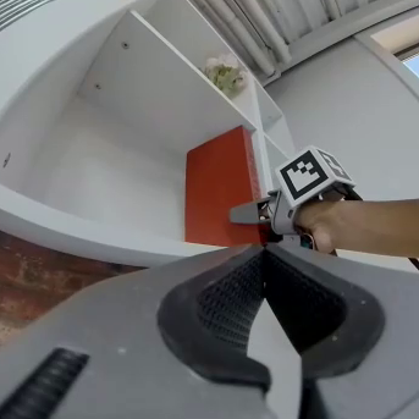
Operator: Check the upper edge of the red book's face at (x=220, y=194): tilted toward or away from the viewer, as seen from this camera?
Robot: Away from the viewer.
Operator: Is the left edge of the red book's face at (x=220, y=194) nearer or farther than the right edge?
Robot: Farther.
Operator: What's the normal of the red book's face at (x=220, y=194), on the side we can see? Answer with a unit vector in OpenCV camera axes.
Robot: (-0.64, -0.27, -0.72)
